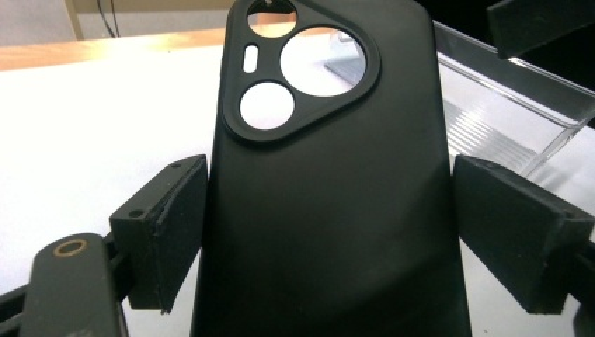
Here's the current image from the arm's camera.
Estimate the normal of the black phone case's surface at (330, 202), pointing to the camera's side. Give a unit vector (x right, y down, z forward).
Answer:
[0.00, -0.28, -0.96]
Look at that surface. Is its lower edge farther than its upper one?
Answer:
nope
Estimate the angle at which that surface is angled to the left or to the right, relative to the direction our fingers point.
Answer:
0°
